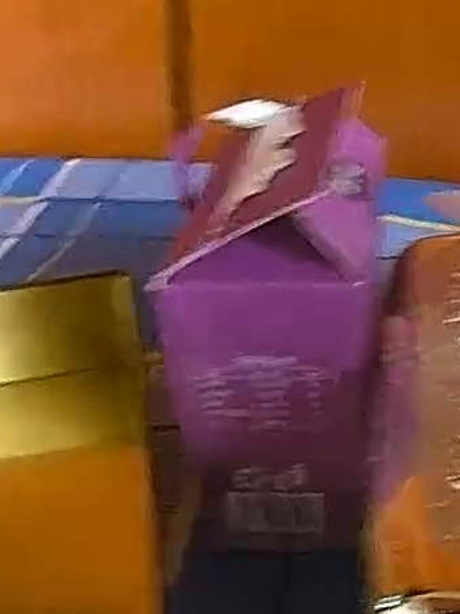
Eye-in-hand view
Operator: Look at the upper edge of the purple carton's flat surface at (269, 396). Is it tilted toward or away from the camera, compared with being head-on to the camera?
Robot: toward
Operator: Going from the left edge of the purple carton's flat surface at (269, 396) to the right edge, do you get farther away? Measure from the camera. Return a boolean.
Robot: false
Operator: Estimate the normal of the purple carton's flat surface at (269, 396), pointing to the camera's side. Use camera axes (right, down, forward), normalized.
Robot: [-0.15, 0.55, -0.82]
